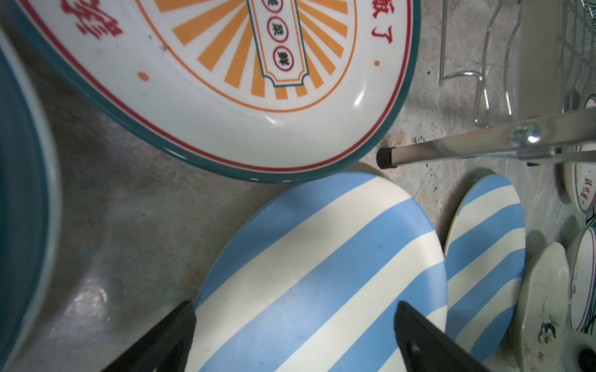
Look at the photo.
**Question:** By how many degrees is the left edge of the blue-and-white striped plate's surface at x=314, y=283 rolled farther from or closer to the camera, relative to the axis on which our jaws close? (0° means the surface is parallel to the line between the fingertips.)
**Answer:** closer by 26 degrees

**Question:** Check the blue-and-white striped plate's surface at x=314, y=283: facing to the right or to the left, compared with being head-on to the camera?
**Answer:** right

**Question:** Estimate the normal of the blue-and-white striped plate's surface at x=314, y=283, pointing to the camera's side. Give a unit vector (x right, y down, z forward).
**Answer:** (0.46, 0.05, -0.89)

